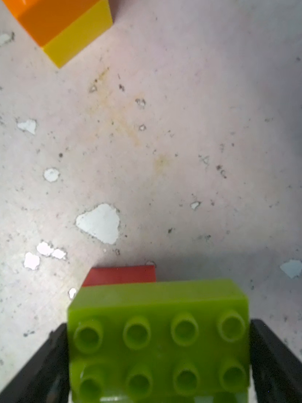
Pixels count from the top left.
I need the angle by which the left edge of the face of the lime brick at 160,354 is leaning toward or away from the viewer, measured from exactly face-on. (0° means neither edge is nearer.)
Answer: toward the viewer by 5 deg
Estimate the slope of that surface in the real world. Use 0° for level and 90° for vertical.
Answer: 7 deg
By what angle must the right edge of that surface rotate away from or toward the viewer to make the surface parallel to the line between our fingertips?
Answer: turn it toward the viewer by 4 deg
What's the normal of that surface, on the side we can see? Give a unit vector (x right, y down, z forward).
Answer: x=0.04, y=-0.01, z=-1.00
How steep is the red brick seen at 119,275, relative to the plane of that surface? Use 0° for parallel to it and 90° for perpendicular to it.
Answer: 3 deg
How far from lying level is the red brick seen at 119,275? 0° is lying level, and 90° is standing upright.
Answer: 4 deg
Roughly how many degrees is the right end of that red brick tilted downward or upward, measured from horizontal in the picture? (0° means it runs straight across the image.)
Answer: upward by 4 deg
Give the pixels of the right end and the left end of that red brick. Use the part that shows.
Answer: 156,273 and 82,278
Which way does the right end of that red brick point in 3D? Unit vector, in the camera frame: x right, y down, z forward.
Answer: x=0.99, y=-0.03, z=0.10
